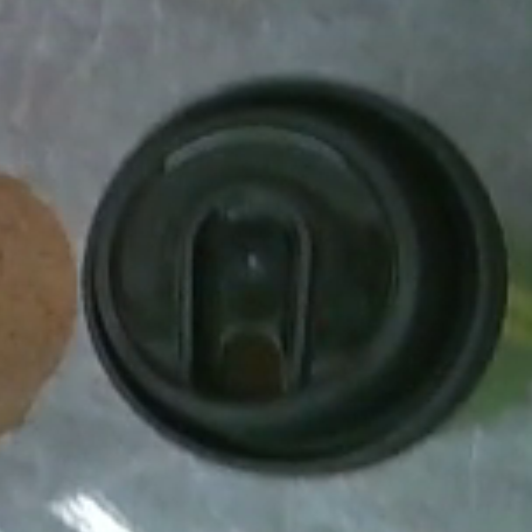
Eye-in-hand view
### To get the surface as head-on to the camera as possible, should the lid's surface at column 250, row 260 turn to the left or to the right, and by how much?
turn it 23 deg right

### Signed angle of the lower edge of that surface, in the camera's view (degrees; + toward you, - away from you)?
7

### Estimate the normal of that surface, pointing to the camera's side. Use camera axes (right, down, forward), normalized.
x=-0.39, y=-0.10, z=-0.92

